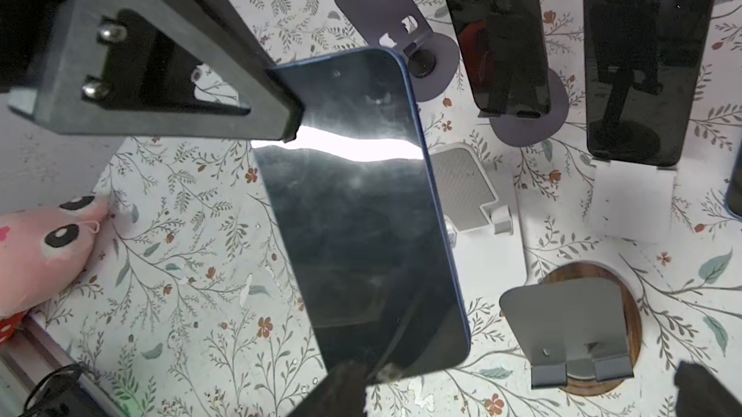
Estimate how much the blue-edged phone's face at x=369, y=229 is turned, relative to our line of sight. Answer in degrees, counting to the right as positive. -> -21
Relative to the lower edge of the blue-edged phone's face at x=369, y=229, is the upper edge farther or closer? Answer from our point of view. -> closer
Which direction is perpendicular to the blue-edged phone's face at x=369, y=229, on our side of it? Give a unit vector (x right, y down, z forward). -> (-0.34, 0.33, -0.88)
